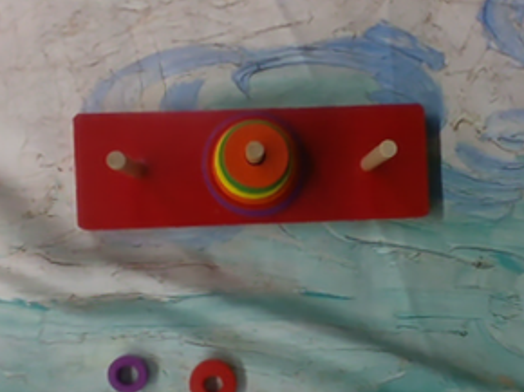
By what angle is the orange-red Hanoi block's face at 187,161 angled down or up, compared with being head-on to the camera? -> 8 deg up
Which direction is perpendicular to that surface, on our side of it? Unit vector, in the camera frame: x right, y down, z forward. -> x=0.01, y=-0.10, z=-1.00
